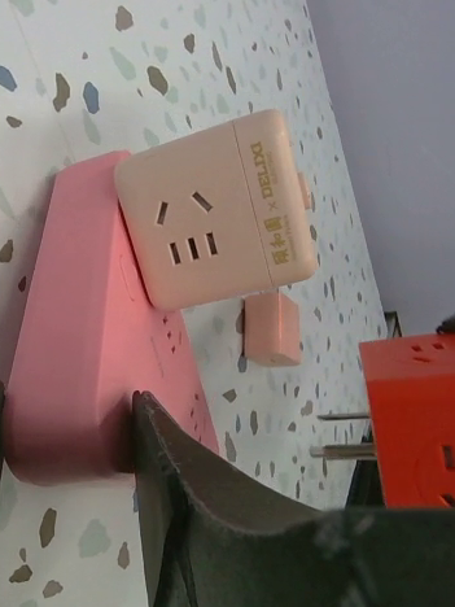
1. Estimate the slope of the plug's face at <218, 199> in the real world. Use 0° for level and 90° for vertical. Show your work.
Normal (right, down, forward): (-0.04, 0.25, -0.97)
Up: (0.89, -0.12, -0.43)
Result: 70 degrees
